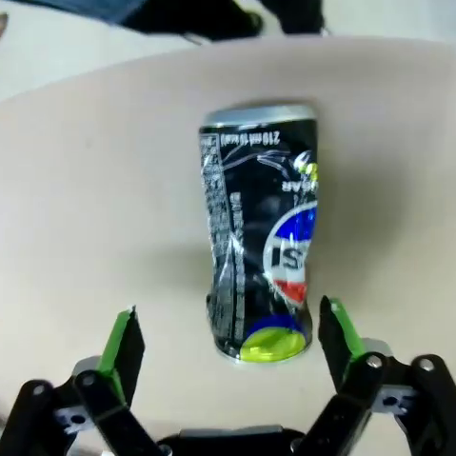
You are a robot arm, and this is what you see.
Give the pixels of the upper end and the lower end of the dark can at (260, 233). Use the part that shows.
(256, 105) and (260, 362)

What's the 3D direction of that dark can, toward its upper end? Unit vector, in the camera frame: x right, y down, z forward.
(-0.04, -0.97, -0.24)

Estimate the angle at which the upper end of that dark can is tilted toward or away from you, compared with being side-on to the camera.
toward by 18 degrees

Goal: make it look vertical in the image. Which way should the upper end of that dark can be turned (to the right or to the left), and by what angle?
turn it right by 1 degree

